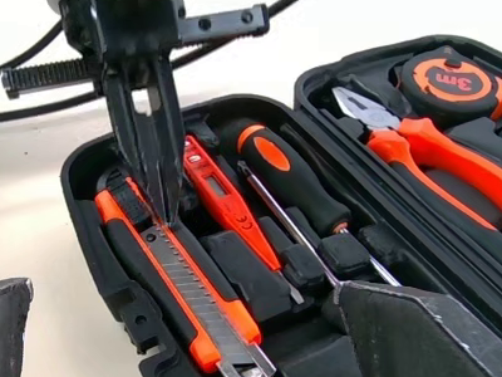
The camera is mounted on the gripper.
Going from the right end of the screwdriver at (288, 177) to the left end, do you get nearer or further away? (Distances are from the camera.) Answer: further away
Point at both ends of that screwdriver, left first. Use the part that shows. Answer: (230, 120) and (347, 234)
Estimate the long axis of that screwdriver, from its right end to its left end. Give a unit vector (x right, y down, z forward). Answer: (-0.56, -0.60, 0.56)
